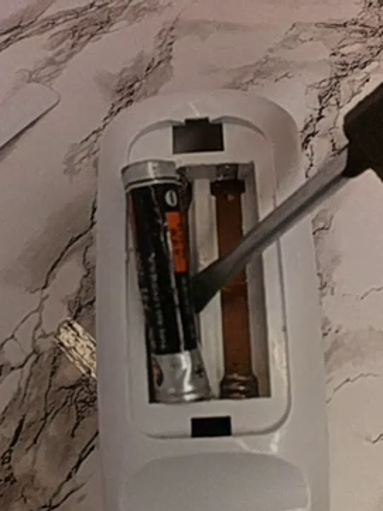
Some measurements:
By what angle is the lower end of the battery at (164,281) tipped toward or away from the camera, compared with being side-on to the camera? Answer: toward the camera by 14°
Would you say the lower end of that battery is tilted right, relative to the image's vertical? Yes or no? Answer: yes
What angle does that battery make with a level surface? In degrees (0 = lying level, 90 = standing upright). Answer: 11°
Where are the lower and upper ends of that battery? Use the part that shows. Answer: (183,403) and (148,160)
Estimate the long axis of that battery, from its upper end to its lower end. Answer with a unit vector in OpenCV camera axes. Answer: x=0.15, y=0.95, z=-0.27
